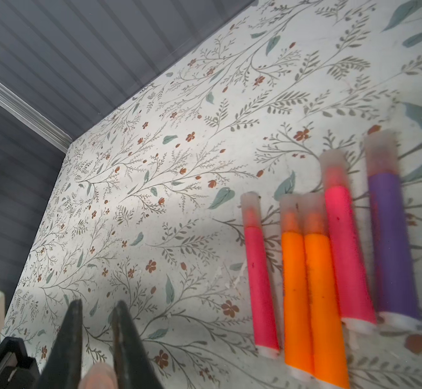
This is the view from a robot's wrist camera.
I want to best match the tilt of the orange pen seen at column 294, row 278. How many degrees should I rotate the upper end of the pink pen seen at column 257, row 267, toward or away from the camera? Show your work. Ends: upper column 248, row 192; lower column 268, row 357
Axis, lower to upper (right, down, forward): x=-0.02, y=-0.84, z=0.54
Other ends: upper column 289, row 194; lower column 301, row 380
Other axis, lower to upper: x=0.08, y=-0.87, z=0.48
Result: turn it toward the camera by 3°
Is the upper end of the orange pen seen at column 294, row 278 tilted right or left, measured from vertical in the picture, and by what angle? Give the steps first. Ends: upper column 289, row 194; lower column 301, row 380
Result: left by 4°
